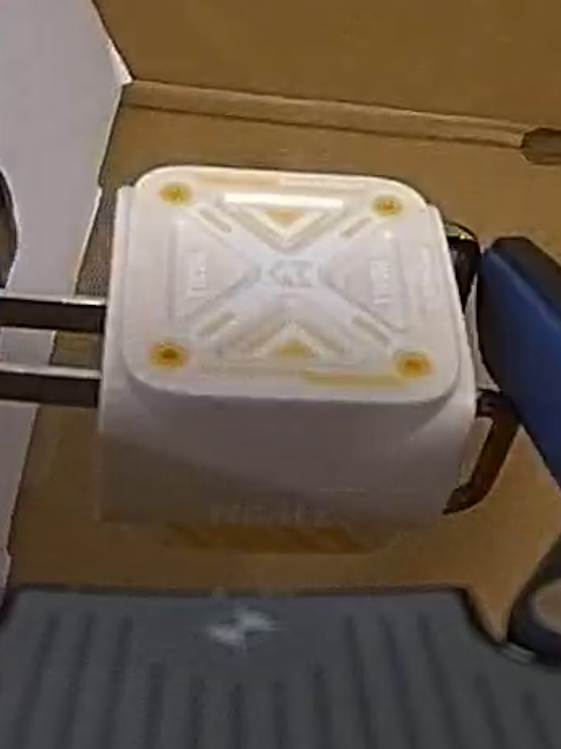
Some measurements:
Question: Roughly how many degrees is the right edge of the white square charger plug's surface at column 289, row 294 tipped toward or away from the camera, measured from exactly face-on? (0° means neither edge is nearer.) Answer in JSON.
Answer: {"direction": "away", "degrees": 5}

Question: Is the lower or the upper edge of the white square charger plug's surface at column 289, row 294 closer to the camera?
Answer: Lower

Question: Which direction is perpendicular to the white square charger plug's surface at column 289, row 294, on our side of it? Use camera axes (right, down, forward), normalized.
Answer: (0.06, -0.62, -0.78)

